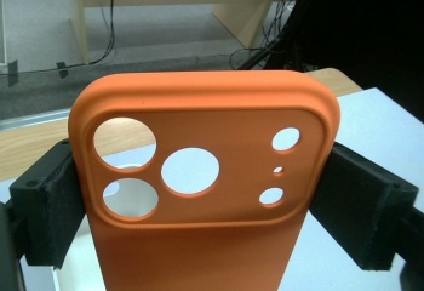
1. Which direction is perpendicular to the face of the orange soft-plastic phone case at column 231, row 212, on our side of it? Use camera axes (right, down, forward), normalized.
x=0.17, y=0.49, z=-0.86
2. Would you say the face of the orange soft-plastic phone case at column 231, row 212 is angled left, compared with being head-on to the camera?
no
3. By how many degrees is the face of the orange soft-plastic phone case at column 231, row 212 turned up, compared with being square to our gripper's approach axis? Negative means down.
-12
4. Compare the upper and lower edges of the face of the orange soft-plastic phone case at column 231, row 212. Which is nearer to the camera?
upper
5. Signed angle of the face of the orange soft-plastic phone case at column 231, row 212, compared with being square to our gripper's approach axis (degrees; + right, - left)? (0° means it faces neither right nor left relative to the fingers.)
1
